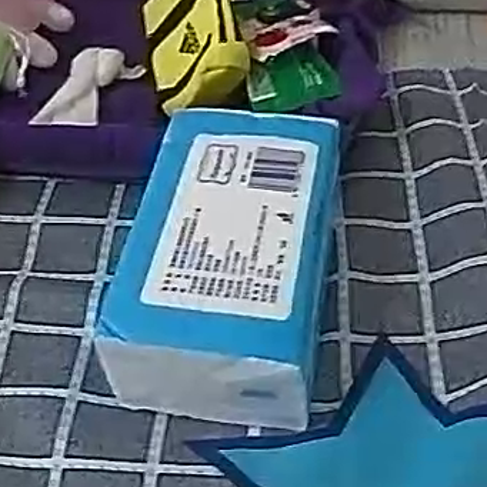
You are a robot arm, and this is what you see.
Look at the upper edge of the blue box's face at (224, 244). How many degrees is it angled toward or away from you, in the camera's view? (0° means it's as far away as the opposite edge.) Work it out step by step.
Normal (right, down, forward): (-0.03, -0.67, -0.74)
Result: Away by 42°
